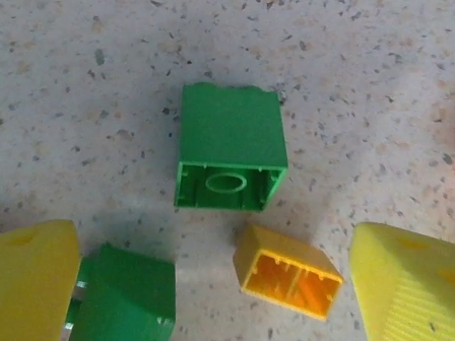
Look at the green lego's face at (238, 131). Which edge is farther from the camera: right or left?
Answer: right
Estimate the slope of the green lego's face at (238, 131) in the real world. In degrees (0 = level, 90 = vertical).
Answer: 50 degrees
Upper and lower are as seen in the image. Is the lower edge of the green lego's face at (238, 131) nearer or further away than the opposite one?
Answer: nearer
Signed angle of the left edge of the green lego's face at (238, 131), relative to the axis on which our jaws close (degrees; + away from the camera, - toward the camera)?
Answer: -7
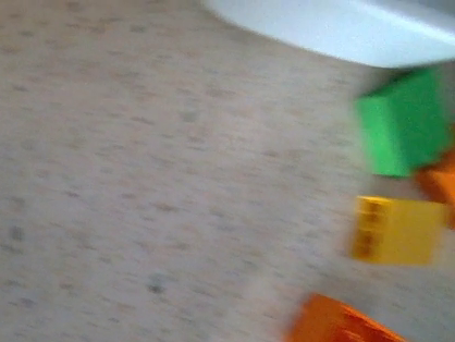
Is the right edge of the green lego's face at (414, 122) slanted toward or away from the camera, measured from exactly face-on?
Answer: away
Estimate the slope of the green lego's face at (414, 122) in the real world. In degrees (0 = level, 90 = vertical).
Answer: 1 degree
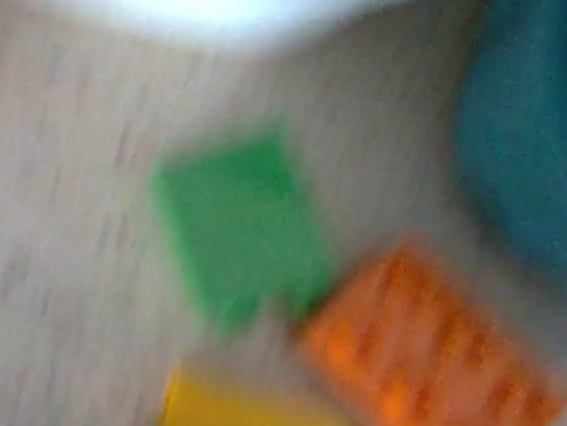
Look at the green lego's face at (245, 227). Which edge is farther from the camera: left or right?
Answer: right
